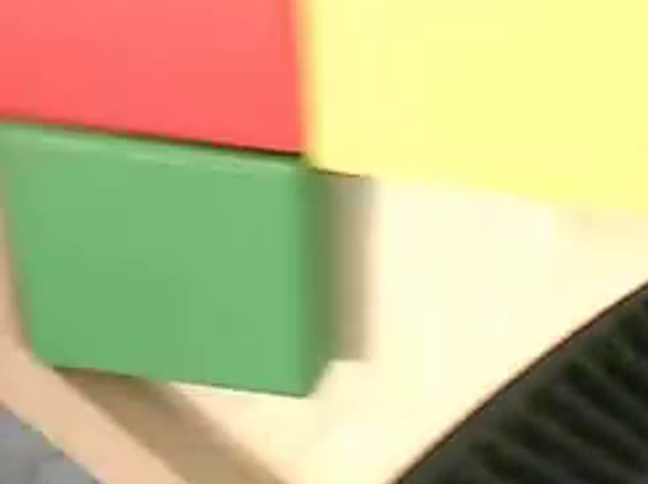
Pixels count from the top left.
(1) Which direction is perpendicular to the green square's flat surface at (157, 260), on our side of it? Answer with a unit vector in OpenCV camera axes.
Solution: x=-0.36, y=0.51, z=-0.78
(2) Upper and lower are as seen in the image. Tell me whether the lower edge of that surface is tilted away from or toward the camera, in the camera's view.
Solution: away
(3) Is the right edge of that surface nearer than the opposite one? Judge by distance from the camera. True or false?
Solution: true
